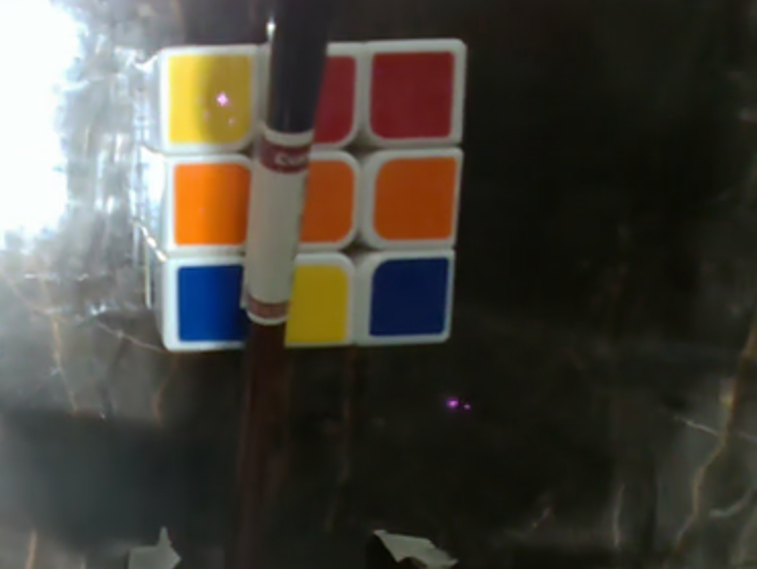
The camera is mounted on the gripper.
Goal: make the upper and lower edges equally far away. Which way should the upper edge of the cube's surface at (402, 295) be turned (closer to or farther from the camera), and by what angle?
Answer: Turn it farther from the camera by 12°
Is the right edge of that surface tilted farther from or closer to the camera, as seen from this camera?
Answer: Farther from the camera
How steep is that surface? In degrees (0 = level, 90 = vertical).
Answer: 2°
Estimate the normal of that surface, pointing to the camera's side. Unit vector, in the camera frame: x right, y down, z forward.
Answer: (0.27, 0.19, -0.94)
